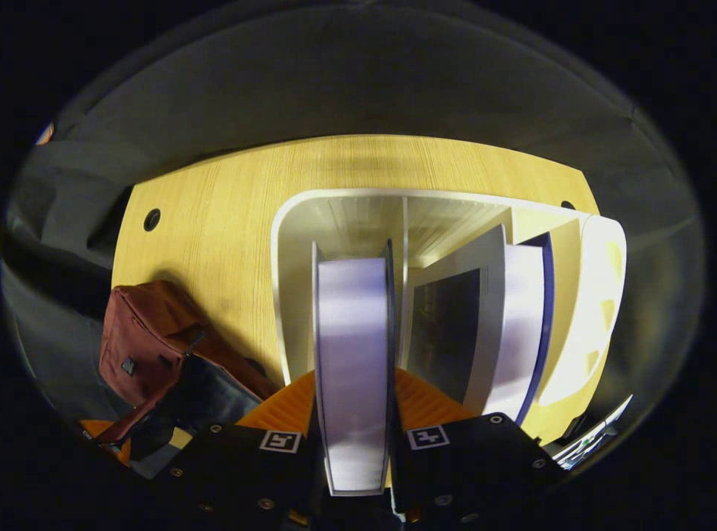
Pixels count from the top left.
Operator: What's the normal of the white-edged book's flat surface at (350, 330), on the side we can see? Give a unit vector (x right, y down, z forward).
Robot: x=0.07, y=-0.23, z=-0.97
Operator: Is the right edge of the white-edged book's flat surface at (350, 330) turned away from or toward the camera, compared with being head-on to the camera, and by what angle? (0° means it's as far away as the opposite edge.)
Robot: 2 degrees away
